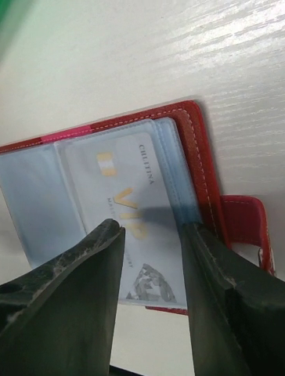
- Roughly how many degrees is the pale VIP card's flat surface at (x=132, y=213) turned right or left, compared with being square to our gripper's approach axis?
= Left by 35°.
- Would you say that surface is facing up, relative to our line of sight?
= No.
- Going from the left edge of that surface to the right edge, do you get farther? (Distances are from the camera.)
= No.
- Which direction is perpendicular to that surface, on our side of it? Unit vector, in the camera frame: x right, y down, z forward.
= x=-0.57, y=0.32, z=-0.76
